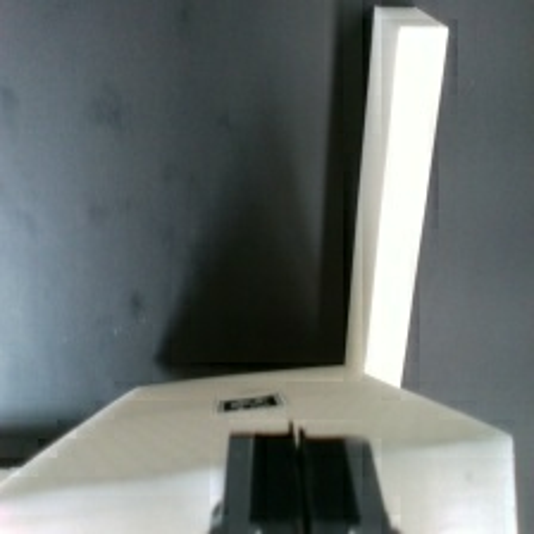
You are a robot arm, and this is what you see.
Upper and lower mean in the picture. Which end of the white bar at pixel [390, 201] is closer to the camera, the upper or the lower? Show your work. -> Ends: upper [413, 8]; lower [370, 380]
Axis, lower to upper (right, down, forward): (0.03, -0.88, -0.48)
Result: upper
